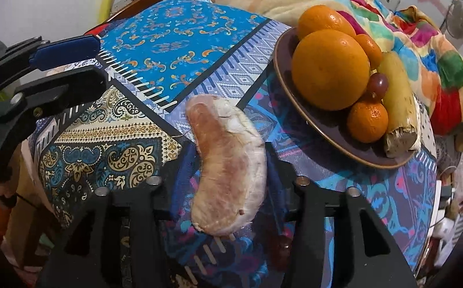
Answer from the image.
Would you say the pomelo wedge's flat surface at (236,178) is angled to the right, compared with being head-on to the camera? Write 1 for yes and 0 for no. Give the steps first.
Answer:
Normal (right, down, forward): x=-0.27, y=-0.31, z=-0.91
Result: 0
